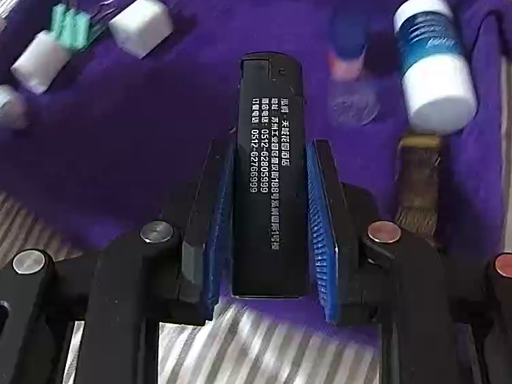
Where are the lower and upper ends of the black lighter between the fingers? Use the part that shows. [268, 299] and [274, 52]
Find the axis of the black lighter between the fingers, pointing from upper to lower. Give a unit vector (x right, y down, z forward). [-0.04, 0.96, -0.28]
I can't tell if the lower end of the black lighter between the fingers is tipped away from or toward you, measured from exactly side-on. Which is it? toward me
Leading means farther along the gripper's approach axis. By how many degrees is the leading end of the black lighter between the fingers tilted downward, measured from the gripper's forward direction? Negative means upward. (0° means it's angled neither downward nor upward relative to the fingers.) -39
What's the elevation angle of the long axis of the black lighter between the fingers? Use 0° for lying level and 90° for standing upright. 7 degrees
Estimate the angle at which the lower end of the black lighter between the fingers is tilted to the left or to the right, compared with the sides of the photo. to the left by 1 degree
